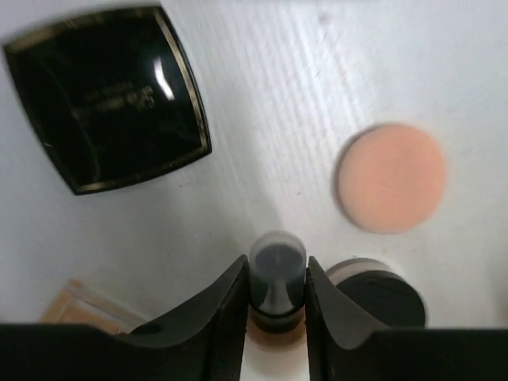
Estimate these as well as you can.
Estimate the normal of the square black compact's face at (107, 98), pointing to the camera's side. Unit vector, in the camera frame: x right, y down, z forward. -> x=0.10, y=0.17, z=-0.98
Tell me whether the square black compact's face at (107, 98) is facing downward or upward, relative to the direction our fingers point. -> Upward
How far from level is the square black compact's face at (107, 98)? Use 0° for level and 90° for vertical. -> 1 degree
